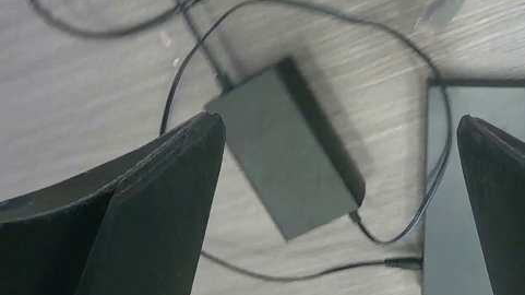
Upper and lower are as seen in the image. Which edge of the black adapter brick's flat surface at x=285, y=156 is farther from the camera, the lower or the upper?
The lower edge.
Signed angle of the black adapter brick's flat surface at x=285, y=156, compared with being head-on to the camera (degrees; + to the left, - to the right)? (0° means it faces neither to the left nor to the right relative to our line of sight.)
15
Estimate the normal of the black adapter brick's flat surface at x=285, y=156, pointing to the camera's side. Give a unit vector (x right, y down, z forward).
(-0.29, 0.35, -0.89)
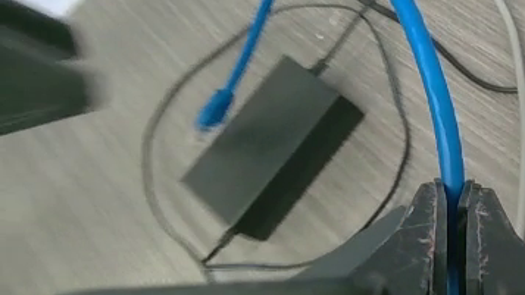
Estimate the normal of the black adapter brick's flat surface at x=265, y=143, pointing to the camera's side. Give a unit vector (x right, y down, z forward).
(-0.56, -0.34, -0.75)
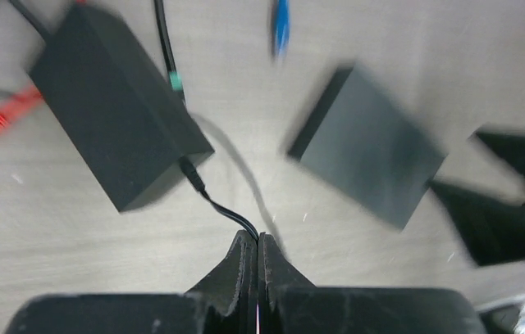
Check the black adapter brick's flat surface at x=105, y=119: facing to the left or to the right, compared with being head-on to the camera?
To the left.
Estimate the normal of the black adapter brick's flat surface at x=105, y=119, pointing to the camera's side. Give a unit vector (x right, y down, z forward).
(-0.34, 0.13, -0.93)
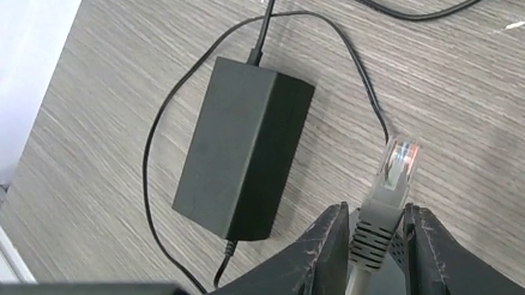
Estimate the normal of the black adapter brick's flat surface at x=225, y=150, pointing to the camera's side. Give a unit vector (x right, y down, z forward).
(-0.68, -0.14, -0.72)
